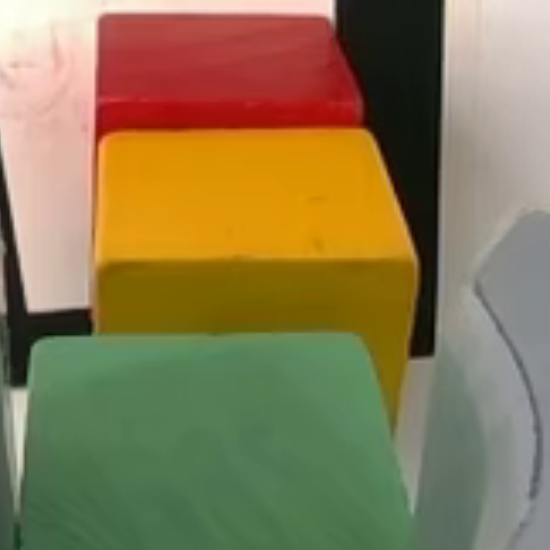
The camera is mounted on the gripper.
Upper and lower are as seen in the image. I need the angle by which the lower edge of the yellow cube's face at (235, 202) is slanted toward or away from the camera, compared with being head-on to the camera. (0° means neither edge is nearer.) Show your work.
Normal (right, down, forward): (0.01, -0.82, -0.58)
Result: toward the camera by 58 degrees
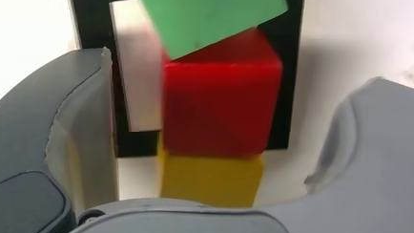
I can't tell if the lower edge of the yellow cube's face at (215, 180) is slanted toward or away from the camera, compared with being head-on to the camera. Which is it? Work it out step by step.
Normal (right, down, forward): (0.12, 0.47, -0.88)
Result: away from the camera
